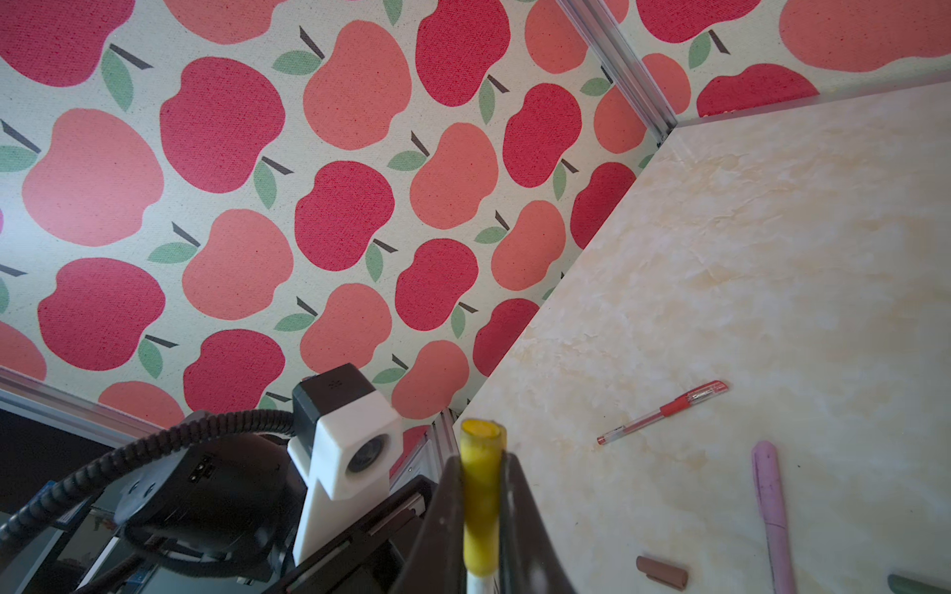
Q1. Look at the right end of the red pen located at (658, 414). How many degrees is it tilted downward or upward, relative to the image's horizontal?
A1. 25° upward

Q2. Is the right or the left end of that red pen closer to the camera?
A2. the right end

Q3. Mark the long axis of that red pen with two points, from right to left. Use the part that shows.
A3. (725, 382) and (598, 443)

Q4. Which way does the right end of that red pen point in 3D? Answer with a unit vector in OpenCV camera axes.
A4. x=0.64, y=-0.57, z=-0.53

